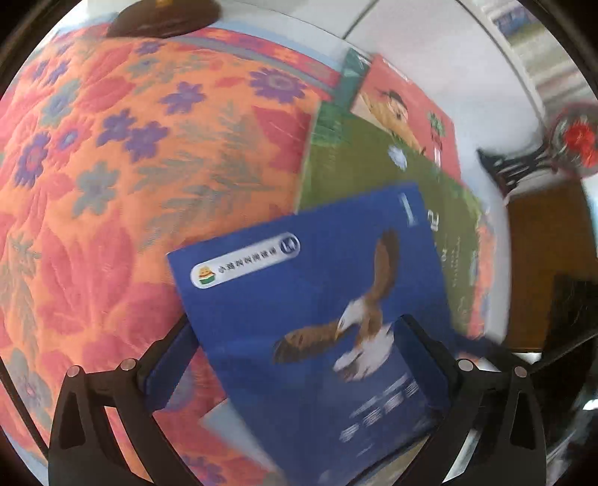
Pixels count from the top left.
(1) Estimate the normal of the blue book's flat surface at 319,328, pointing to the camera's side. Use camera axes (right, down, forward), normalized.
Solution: x=0.34, y=-0.09, z=-0.93
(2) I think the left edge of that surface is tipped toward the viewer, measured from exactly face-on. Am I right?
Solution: Yes
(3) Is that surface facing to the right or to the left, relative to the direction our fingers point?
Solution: Right
